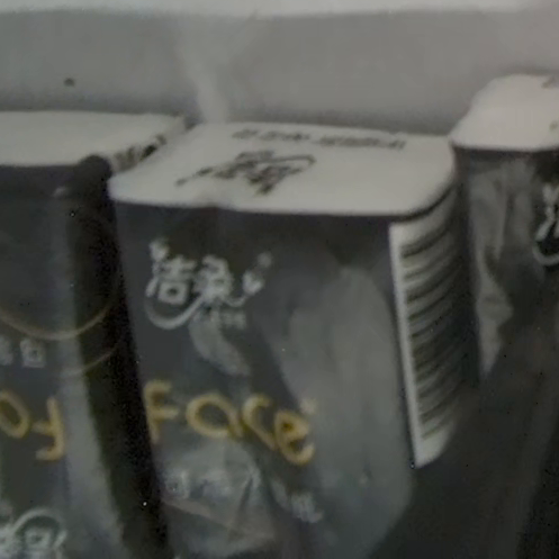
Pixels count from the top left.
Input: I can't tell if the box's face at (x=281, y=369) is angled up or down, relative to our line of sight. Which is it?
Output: down
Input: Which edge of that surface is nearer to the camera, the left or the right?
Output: the right edge
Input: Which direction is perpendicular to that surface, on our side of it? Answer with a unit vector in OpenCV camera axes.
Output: [-0.56, 0.50, -0.66]
